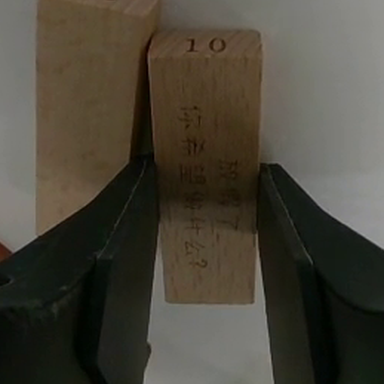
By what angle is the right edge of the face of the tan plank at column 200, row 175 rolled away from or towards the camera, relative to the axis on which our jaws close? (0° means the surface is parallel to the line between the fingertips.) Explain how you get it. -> Normal (right, down, forward): (-0.08, 0.58, -0.81)
Line between the fingertips: (1.00, 0.00, -0.03)
Result: Towards by 3 deg
